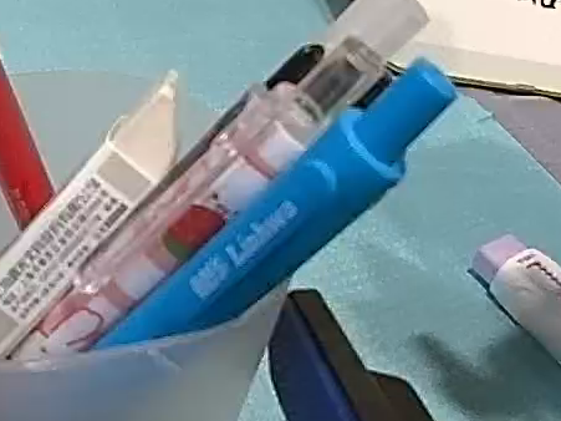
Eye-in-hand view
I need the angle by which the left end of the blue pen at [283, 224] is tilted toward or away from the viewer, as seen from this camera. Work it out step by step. Ends: left [112, 363]; right [445, 76]
Axis, right to left (right, down, forward): x=-0.72, y=0.62, z=0.30
Result: 19° away from the viewer
